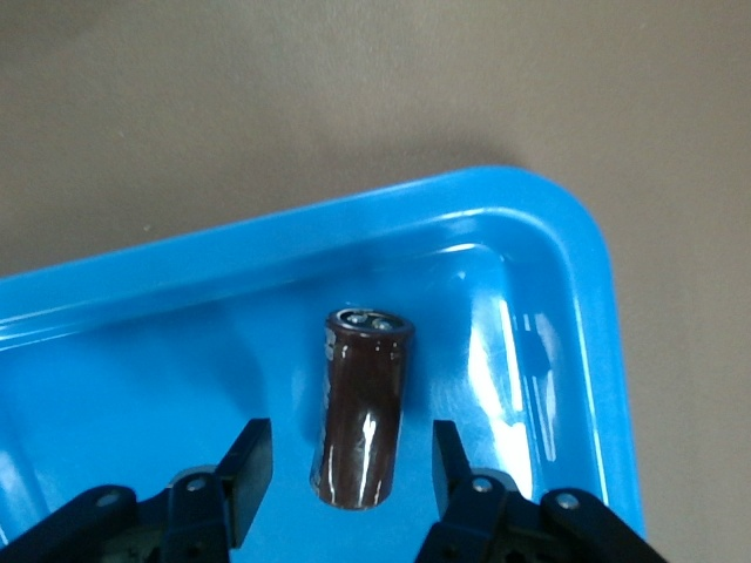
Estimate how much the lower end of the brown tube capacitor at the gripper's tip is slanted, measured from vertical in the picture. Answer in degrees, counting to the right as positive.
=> -7
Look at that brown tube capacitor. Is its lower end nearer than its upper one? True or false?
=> false
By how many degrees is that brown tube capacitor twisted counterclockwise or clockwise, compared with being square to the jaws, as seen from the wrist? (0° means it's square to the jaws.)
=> 8 degrees clockwise
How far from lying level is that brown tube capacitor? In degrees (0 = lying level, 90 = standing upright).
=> 2 degrees
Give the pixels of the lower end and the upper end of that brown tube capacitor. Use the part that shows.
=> (349, 510) and (374, 309)
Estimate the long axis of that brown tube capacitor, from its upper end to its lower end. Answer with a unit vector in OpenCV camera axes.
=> (-0.12, 0.98, 0.14)
